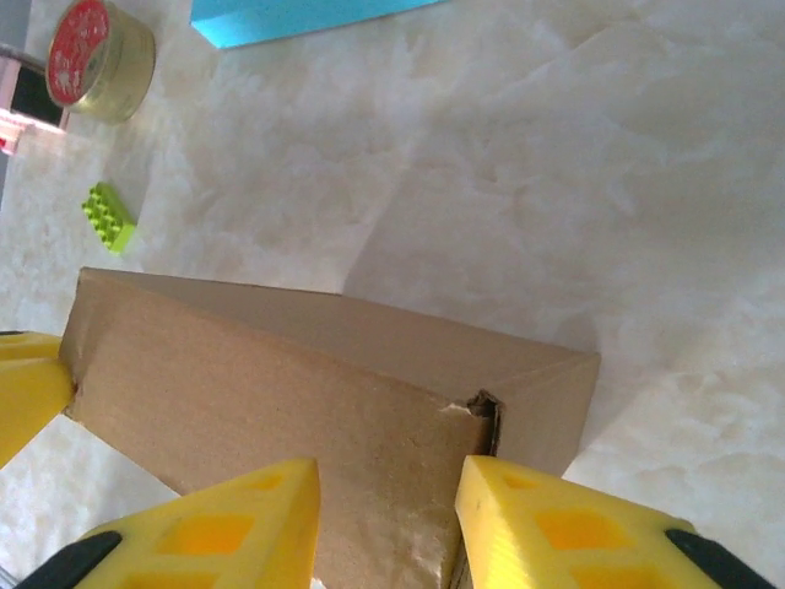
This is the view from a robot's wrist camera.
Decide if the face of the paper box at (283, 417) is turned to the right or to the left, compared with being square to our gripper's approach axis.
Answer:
to the left
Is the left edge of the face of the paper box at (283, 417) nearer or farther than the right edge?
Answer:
farther
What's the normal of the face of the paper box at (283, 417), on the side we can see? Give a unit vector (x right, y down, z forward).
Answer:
[-0.50, -0.05, -0.87]
